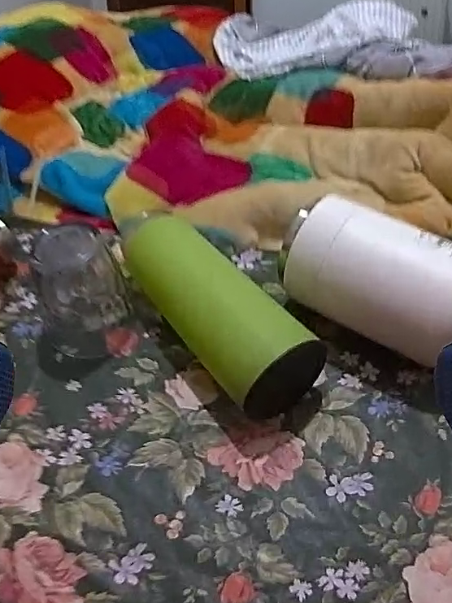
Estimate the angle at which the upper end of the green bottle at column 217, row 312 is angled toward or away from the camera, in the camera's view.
37 deg away

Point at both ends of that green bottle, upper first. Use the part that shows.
column 135, row 224 and column 301, row 398

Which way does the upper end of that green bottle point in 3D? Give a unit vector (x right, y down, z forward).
x=-0.58, y=-0.59, z=0.57

